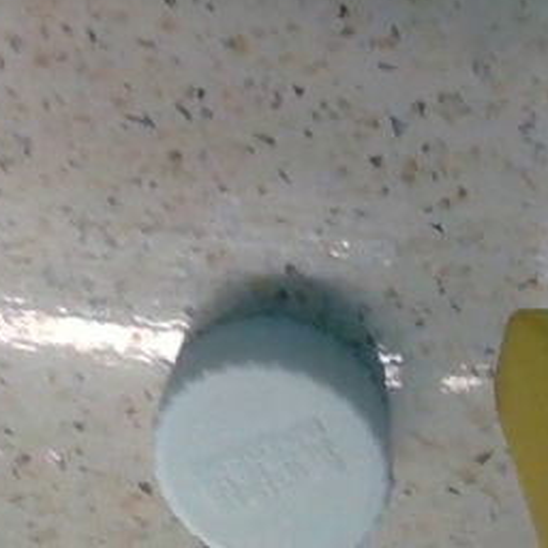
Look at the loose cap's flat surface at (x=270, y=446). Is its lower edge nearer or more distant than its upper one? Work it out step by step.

Normal (right, down, forward): (-0.09, 0.34, -0.94)
Result: more distant

